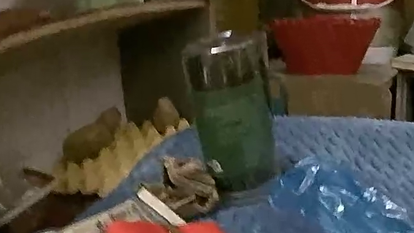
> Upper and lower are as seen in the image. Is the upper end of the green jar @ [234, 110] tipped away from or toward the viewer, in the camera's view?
Toward.
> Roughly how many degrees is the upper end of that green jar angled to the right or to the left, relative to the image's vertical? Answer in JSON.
{"direction": "left", "degrees": 7}
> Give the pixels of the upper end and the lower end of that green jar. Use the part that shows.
[226, 32] and [245, 189]
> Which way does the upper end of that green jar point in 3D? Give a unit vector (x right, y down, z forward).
[-0.19, -0.92, -0.34]
